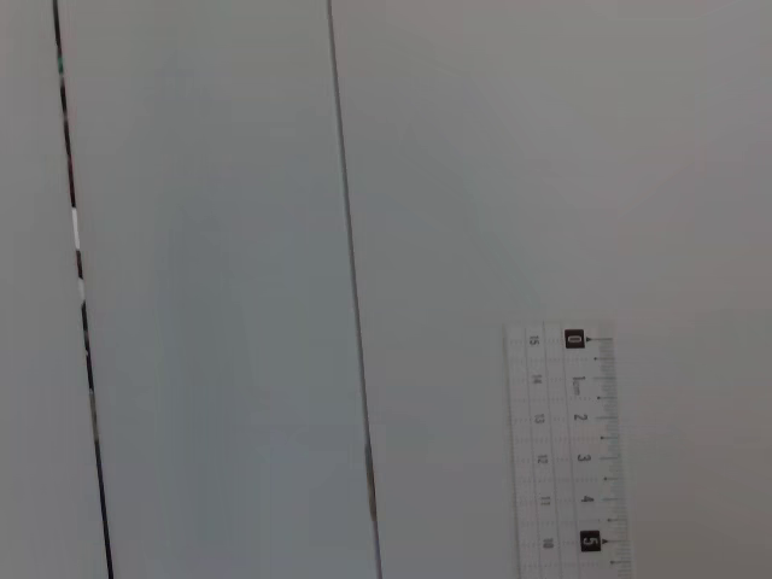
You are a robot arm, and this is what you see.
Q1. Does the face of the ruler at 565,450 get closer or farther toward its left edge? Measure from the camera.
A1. Farther

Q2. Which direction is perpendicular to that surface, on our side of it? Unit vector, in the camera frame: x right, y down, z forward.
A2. (-0.71, 0.07, -0.71)

